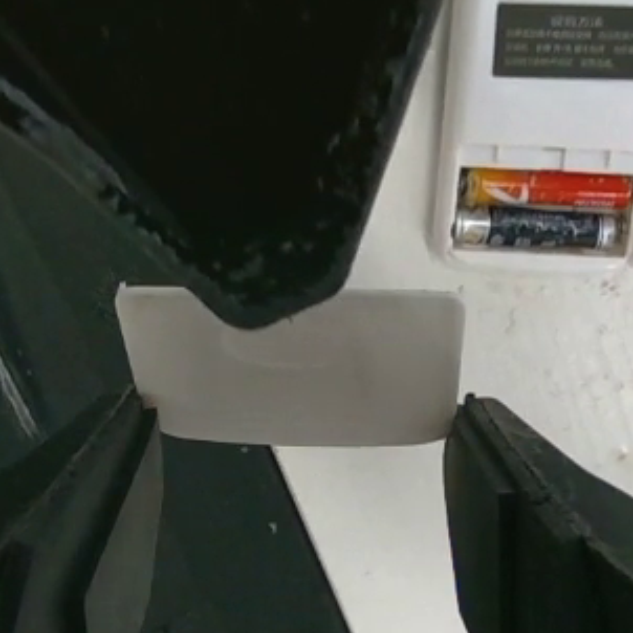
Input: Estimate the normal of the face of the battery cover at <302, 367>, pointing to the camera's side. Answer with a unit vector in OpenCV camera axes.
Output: (0.01, 0.46, -0.89)
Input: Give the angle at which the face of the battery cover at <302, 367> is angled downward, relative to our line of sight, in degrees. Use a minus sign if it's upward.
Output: 30
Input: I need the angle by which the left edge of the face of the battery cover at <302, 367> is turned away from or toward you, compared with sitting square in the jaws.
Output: toward me by 1°
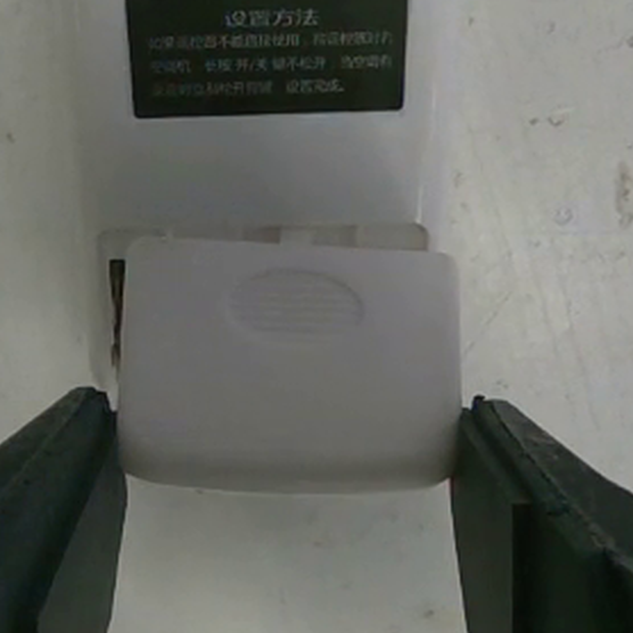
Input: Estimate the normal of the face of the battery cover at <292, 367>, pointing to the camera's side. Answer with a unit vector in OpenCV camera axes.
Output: (0.09, -0.19, -0.98)
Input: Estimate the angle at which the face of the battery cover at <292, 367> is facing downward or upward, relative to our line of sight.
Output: upward by 8°
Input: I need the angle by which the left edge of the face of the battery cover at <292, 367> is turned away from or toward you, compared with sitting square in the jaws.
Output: toward me by 4°
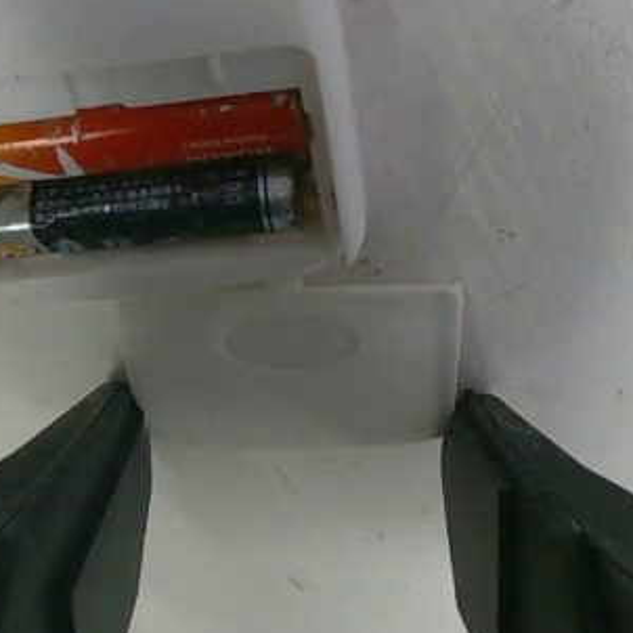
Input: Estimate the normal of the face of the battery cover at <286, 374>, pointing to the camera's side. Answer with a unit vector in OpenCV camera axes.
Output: (-0.04, 0.60, -0.80)
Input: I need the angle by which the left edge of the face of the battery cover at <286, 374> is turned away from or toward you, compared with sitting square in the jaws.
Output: away from me by 2°
